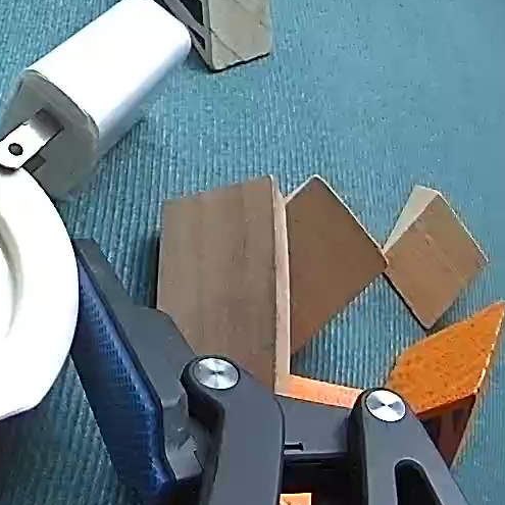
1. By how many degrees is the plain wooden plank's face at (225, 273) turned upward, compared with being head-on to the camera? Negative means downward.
21
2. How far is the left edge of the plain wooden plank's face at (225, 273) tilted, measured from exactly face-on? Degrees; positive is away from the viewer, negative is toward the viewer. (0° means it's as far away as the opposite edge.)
19
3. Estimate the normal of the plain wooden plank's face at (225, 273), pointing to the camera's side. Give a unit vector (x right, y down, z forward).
x=-0.28, y=-0.37, z=-0.89
